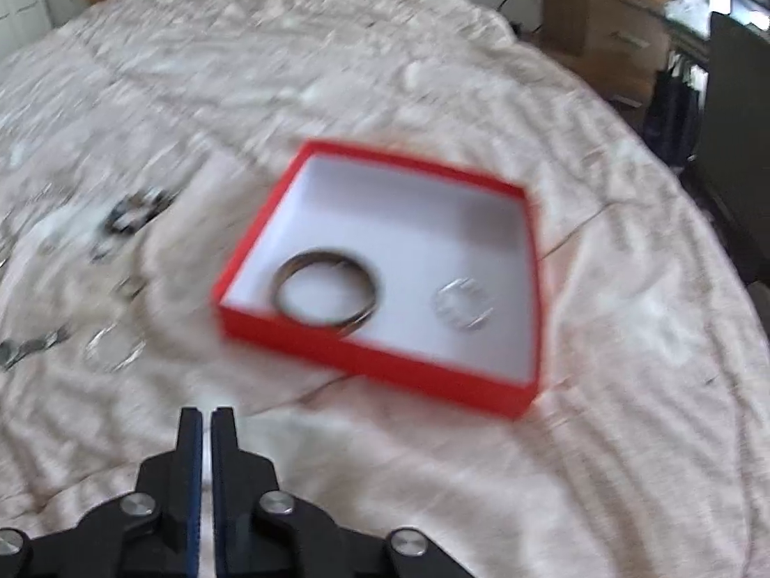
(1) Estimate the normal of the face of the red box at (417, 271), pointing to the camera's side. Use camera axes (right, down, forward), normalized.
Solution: [0.13, -0.67, -0.73]
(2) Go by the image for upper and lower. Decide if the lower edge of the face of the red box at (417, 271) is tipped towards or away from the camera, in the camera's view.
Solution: Towards
